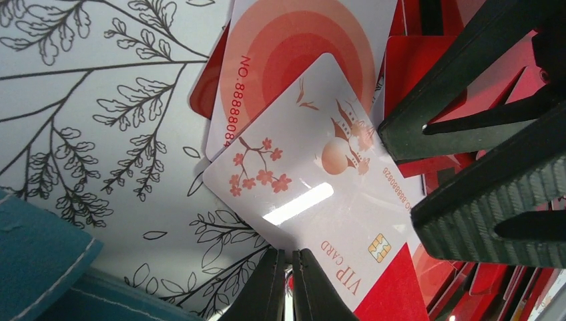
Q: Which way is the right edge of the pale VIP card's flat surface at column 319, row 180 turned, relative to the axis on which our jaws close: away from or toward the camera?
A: Away
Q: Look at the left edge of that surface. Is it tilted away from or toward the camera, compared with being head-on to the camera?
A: Toward
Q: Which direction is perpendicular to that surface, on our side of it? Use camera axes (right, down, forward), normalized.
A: [0.44, 0.21, -0.87]
